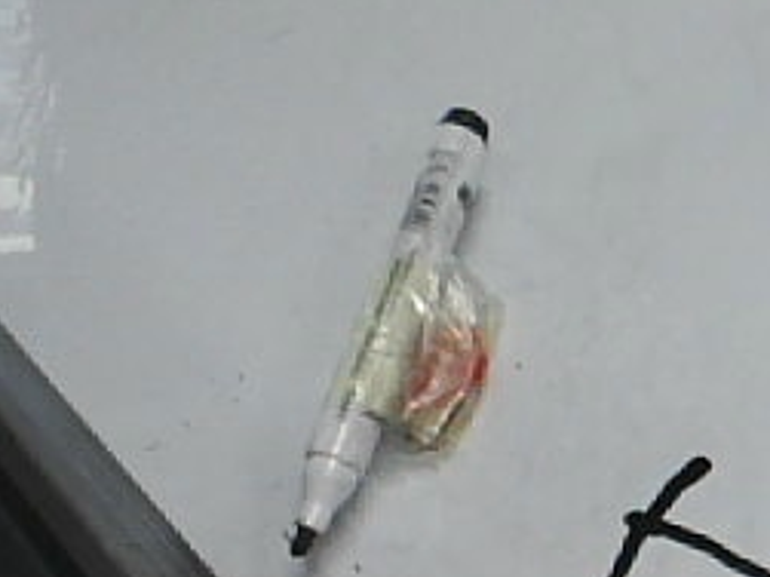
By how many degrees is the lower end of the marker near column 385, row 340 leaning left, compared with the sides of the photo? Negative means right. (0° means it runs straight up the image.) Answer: 21
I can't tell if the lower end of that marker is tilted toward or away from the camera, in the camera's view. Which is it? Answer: Toward
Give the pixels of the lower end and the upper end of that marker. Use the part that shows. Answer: column 300, row 558 and column 473, row 111
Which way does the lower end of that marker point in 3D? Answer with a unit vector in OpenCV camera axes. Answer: (-0.34, 0.83, -0.44)
